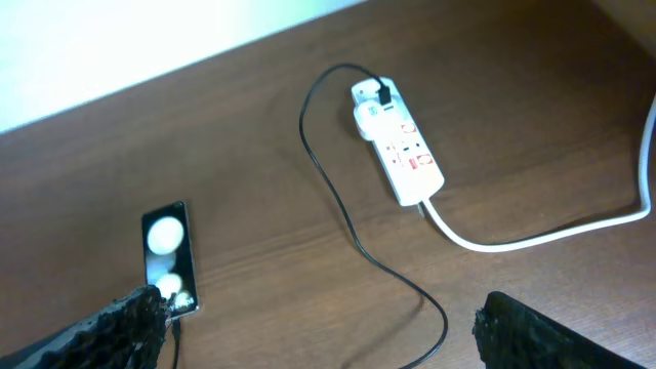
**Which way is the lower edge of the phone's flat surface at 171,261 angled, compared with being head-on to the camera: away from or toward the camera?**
Toward

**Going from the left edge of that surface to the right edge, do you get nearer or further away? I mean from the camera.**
Nearer

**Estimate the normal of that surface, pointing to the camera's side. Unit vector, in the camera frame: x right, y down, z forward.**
[-0.15, -0.41, -0.90]

